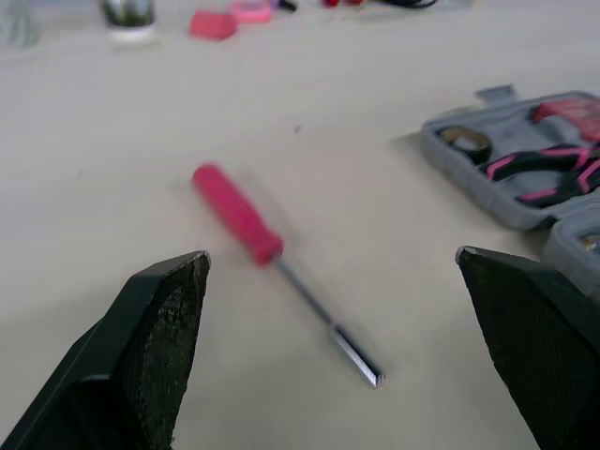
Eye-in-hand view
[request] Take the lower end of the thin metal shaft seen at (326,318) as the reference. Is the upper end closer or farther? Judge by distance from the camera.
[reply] farther
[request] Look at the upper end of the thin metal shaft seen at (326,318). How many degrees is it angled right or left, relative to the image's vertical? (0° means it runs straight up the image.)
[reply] 40 degrees left
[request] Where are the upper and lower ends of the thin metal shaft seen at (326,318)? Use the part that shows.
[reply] (276,257) and (381,384)
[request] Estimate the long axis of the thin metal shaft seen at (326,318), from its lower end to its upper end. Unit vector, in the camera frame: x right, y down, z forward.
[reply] (-0.57, -0.59, 0.57)
